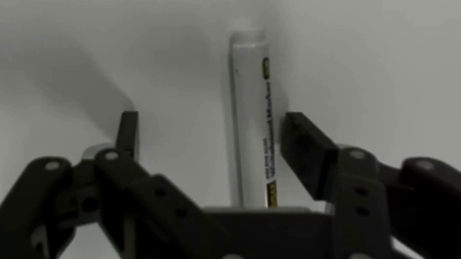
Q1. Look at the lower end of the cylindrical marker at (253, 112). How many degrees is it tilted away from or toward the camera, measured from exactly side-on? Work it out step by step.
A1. Ends: lower (259, 207); upper (247, 21)
Axis, upper to lower (right, down, forward): x=0.06, y=0.94, z=0.35
Result: away from the camera by 19 deg

